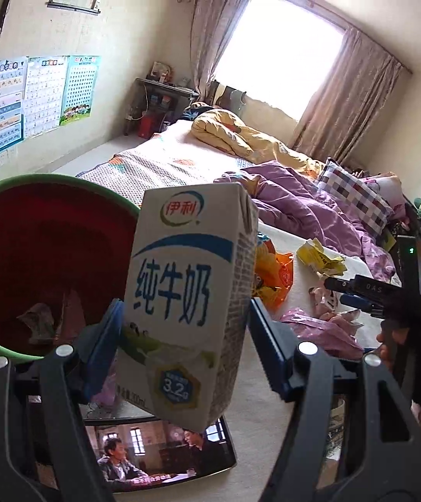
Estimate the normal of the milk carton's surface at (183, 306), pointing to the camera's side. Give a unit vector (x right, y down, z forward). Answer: (-0.32, -0.17, -0.93)
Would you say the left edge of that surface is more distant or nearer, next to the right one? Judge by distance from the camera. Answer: more distant
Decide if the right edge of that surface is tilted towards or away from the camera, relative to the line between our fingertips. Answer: towards
